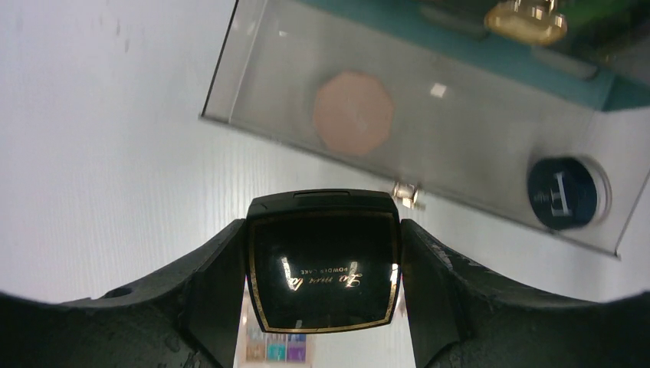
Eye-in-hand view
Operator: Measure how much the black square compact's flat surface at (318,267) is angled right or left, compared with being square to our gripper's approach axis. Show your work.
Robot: Normal (right, down, forward): [0.04, 0.12, -0.99]
Fingers: [0.00, -0.77, 0.64]
Result: right by 4°
